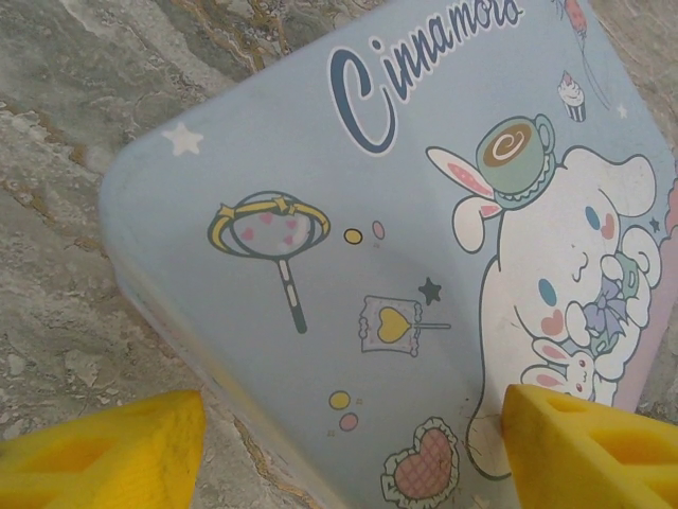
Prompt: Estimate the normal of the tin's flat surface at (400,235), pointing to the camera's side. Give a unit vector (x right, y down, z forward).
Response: (0.45, -0.12, -0.89)

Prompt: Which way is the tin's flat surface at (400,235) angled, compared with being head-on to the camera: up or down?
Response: Up.

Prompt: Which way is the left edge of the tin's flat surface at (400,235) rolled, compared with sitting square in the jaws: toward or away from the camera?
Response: Toward.

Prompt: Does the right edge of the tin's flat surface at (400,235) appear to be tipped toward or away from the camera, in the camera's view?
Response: Away.

